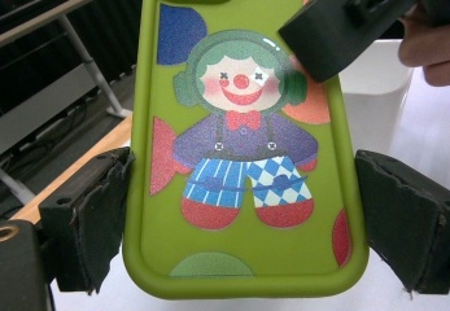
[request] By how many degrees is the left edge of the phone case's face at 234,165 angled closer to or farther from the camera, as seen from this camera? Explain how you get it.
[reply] Normal (right, down, forward): (0.06, -0.30, -0.95)
Result: 5° closer
